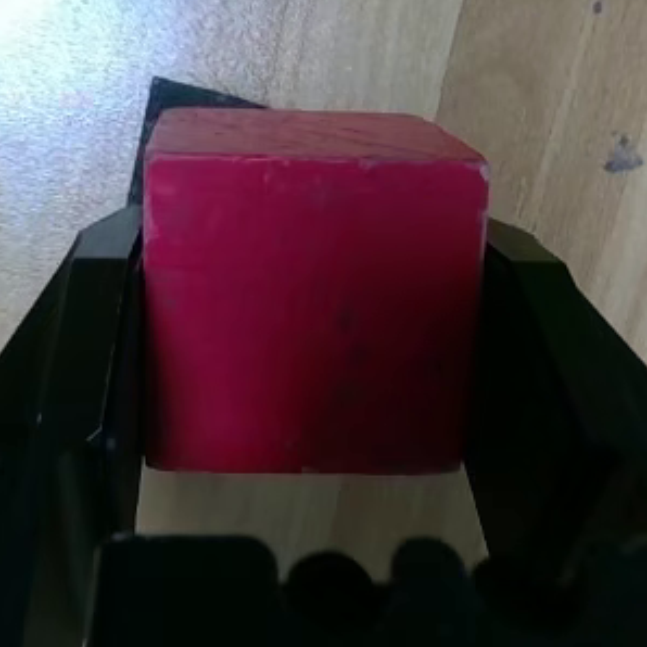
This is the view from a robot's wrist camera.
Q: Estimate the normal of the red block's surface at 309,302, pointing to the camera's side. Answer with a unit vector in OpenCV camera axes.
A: (0.09, 0.34, -0.94)
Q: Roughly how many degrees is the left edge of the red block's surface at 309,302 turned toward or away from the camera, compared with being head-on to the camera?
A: toward by 4 degrees
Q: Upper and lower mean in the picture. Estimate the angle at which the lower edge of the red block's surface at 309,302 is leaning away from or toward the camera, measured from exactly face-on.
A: away by 19 degrees
